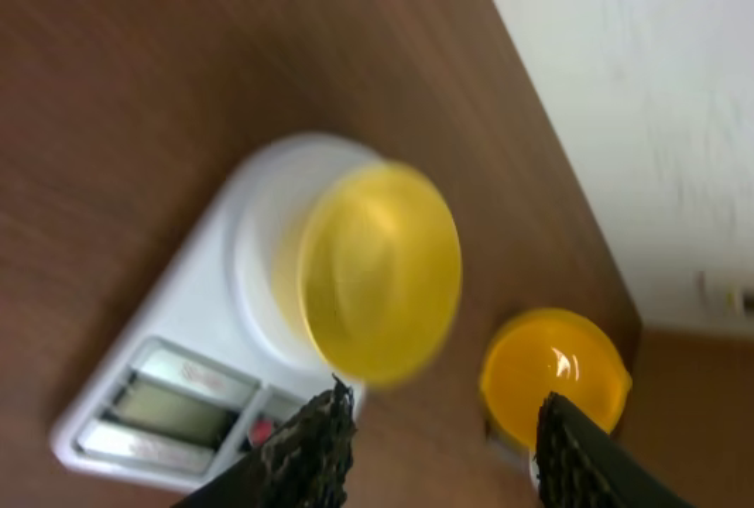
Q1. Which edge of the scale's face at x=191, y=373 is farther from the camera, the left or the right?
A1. the right edge

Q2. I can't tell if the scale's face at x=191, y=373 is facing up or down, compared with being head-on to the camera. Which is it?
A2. down

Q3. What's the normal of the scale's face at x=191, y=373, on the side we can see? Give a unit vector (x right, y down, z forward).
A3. (0.63, 0.12, -0.76)

